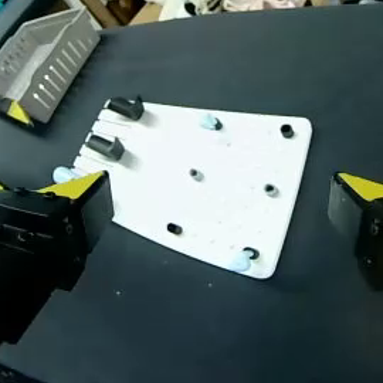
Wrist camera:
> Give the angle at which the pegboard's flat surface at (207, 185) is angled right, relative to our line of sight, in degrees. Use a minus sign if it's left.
-26
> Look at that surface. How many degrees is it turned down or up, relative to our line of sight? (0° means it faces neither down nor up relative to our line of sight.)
21° up
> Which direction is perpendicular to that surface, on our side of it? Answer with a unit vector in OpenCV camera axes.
x=-0.46, y=-0.31, z=-0.83
